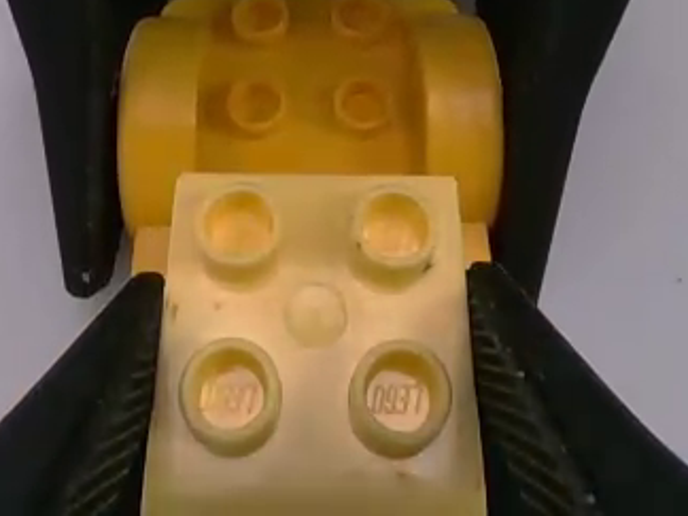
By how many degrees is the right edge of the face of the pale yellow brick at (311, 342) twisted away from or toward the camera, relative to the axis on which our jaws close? 0 degrees
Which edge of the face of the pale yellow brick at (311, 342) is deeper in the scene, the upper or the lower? upper
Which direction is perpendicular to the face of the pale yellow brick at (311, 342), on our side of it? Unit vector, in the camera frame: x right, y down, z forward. (0.02, -0.24, -0.97)
